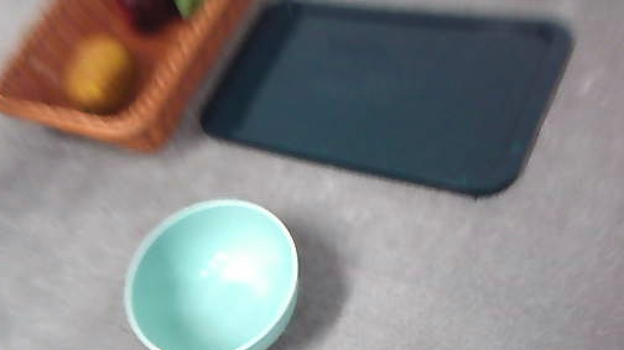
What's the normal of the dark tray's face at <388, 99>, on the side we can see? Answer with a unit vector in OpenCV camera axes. x=-0.21, y=-0.59, z=-0.78
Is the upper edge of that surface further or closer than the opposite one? Further
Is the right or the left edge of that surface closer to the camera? The right edge
